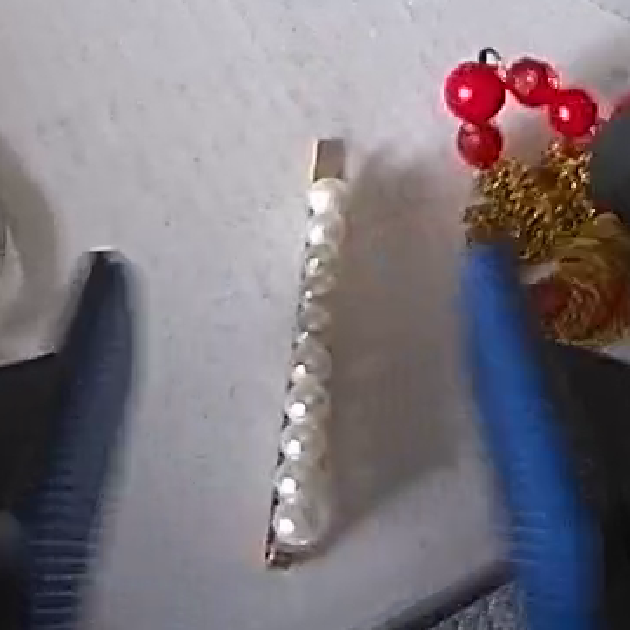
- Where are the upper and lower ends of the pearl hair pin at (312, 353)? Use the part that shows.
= (330, 139) and (292, 566)
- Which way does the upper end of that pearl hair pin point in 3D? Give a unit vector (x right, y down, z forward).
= [0.07, -0.83, 0.55]
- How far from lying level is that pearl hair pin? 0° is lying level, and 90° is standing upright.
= 5°.
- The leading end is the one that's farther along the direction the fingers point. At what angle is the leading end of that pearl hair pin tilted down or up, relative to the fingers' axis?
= 25° up.
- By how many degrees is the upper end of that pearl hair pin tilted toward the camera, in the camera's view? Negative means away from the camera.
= -33
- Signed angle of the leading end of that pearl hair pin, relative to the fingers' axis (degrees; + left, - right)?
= -5
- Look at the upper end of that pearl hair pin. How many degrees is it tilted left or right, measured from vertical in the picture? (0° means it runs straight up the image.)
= 5° right.
